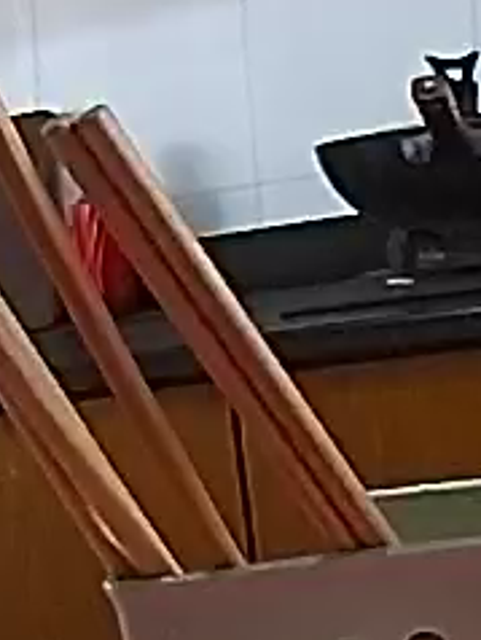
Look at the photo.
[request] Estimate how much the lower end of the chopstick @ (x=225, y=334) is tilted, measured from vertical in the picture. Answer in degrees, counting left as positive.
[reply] -35
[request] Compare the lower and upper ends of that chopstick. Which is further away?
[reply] lower
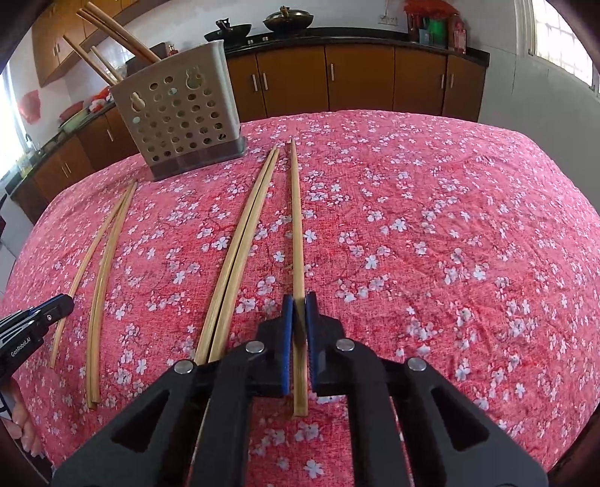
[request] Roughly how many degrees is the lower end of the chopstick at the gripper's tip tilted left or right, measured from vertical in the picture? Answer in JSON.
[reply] {"direction": "right", "degrees": 2}
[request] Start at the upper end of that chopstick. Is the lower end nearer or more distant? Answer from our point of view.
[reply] nearer
